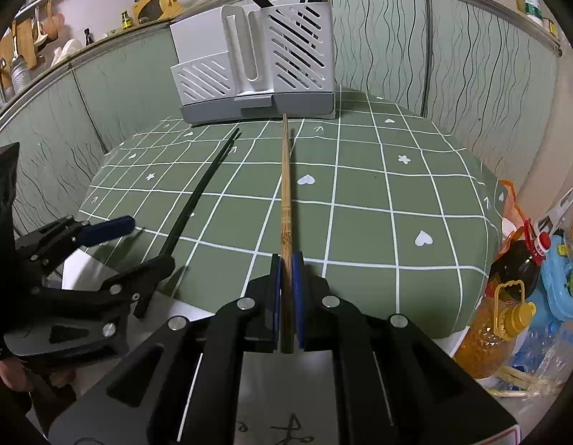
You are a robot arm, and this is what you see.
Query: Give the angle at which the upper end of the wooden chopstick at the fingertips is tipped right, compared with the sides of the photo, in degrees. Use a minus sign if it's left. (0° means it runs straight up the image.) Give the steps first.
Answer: Ends: upper (285, 114); lower (287, 353)
Result: -1
